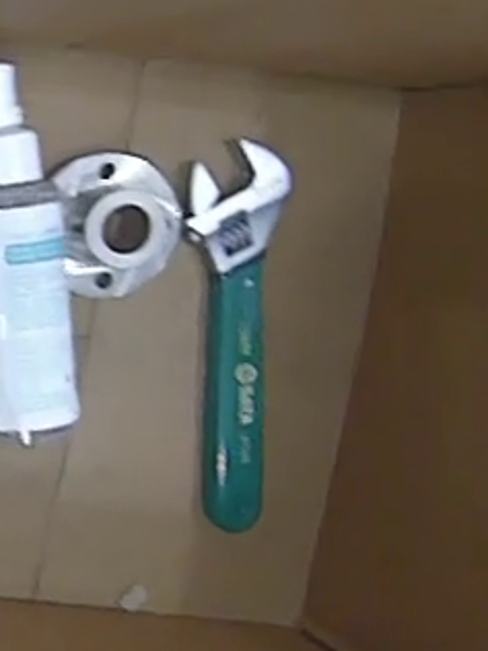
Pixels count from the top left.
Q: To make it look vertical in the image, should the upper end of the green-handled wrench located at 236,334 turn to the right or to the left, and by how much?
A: turn it 1° left
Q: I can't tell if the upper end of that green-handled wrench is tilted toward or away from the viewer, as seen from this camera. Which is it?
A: toward
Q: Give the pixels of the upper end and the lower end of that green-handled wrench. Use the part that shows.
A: 237,139 and 231,531
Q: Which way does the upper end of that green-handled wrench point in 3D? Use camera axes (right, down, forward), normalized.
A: x=0.02, y=-0.97, z=-0.25
